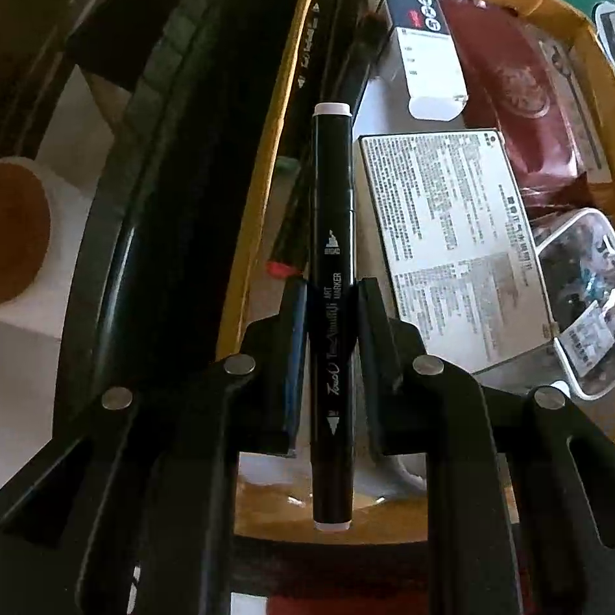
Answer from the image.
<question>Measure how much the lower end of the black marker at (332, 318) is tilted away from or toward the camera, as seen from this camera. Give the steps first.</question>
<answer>Ends: lower (331, 530); upper (332, 102)
Axis, upper to lower (right, down, forward): [-0.01, 1.00, 0.05]
Result: 6 deg away</answer>
